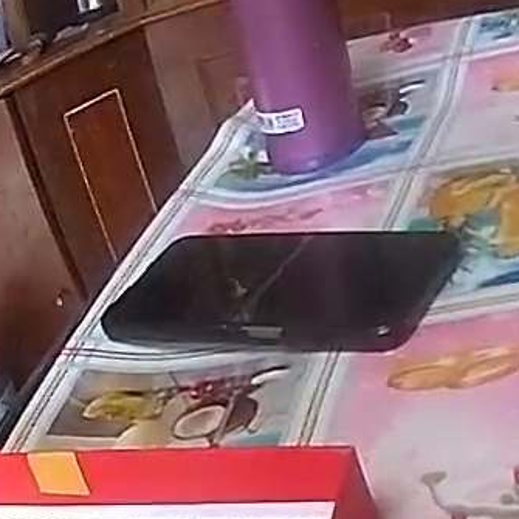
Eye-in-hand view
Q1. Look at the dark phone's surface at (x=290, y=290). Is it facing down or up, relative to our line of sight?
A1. up

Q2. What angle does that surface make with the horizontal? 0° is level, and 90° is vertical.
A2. 4 degrees

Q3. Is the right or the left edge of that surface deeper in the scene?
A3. the left edge

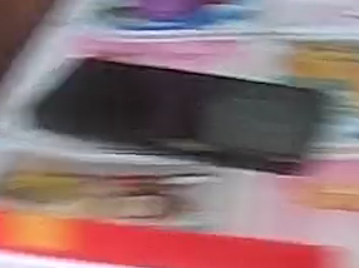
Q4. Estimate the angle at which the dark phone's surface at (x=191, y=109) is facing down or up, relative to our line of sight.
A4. 58 degrees up

